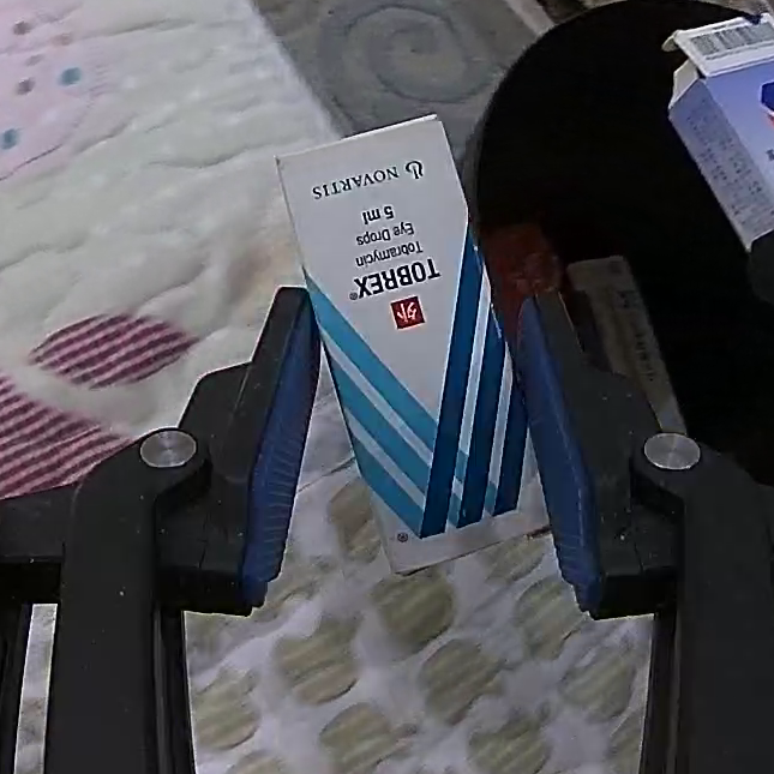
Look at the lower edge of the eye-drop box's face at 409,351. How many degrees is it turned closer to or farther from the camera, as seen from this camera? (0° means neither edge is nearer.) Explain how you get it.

Normal (right, down, forward): [0.02, 0.04, -1.00]
Result: 0 degrees

